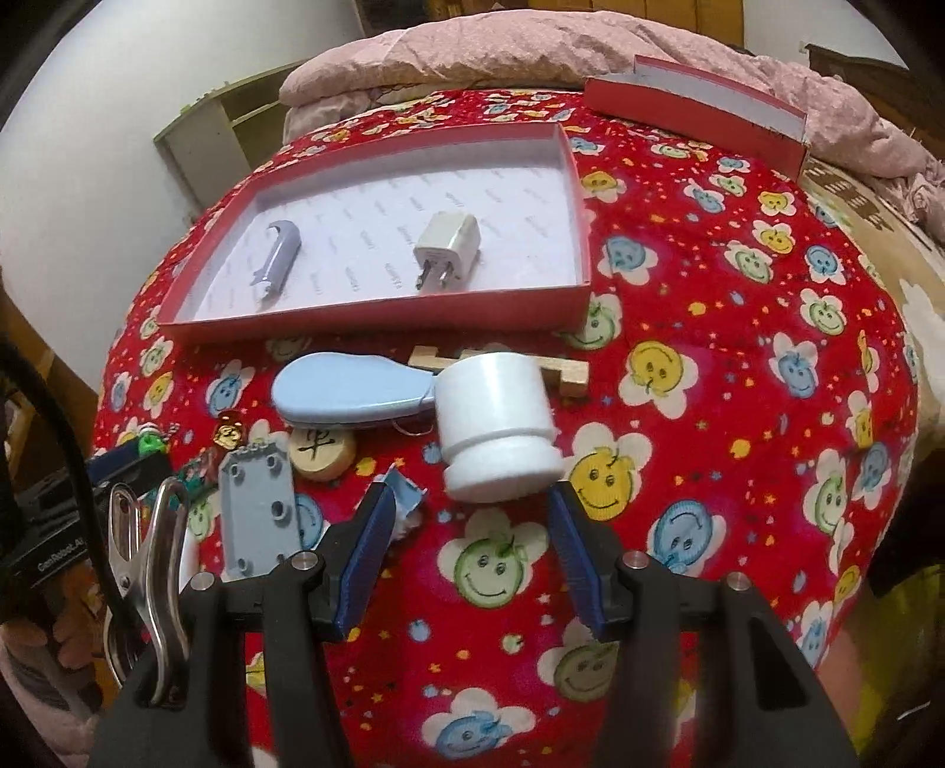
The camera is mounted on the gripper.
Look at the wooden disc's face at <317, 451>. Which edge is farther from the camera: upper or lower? The upper edge.
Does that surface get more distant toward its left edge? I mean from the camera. Yes.
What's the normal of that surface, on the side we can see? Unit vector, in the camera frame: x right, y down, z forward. (-0.09, -0.49, -0.87)
